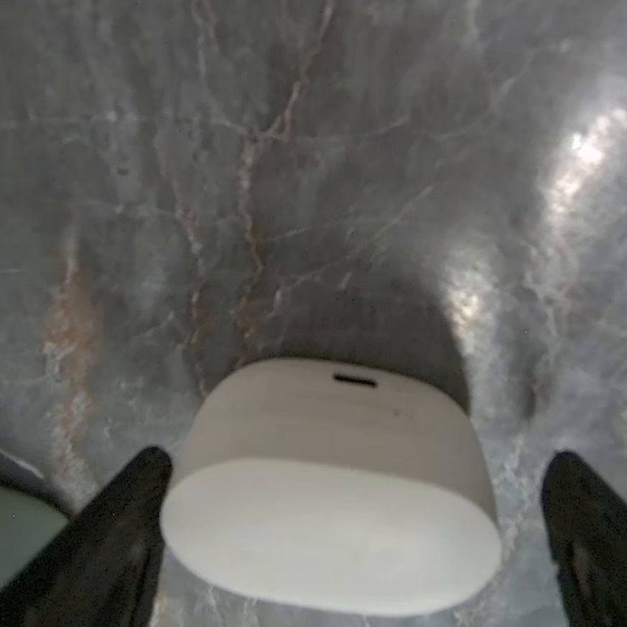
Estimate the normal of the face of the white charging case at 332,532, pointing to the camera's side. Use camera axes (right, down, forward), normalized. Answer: [-0.13, 0.57, -0.81]
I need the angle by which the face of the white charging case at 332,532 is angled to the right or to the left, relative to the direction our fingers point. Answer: to the left by 3 deg
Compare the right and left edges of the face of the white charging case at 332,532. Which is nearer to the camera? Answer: the right edge
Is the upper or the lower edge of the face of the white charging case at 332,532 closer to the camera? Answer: the upper edge
